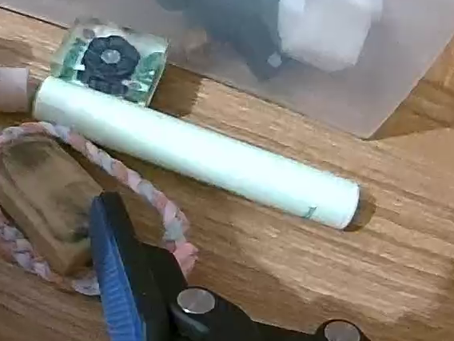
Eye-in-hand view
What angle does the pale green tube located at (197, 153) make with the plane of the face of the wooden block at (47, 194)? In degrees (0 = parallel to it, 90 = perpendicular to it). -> 3°
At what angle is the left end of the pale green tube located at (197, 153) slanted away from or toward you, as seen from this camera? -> 1° toward
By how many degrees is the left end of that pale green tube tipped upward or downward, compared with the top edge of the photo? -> 21° up
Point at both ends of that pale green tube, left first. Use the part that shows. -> (37, 93) and (355, 213)
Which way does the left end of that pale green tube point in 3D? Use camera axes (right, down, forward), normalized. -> (-0.93, -0.35, -0.09)
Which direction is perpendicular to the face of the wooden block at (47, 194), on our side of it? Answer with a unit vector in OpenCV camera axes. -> (0.23, -0.52, -0.83)
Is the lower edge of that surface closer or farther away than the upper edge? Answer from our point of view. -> Closer
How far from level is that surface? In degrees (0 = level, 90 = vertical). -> 3°
